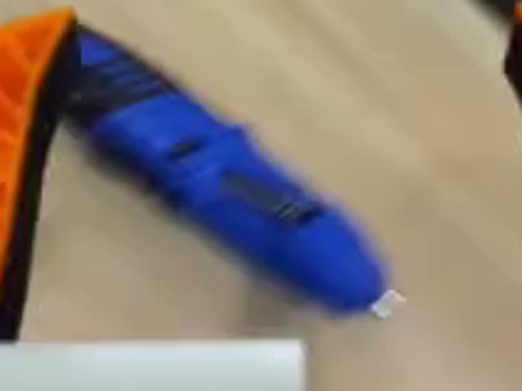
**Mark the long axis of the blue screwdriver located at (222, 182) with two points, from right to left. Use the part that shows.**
(391, 313) and (59, 55)

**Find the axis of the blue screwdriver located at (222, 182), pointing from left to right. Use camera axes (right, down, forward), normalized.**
[0.78, 0.60, 0.17]

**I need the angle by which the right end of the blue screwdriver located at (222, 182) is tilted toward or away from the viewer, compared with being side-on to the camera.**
Away by 8 degrees

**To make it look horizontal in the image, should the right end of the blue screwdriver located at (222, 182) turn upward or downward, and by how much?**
Turn it up by 38 degrees

